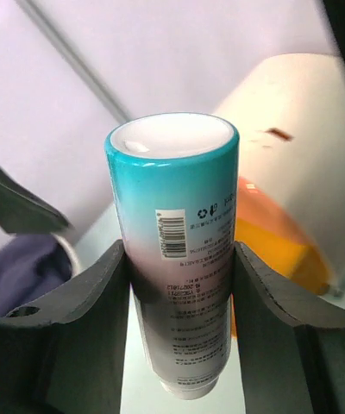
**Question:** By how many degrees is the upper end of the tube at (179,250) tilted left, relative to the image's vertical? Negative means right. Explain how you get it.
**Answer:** Ends: upper (168,113); lower (191,399)
Result: 5

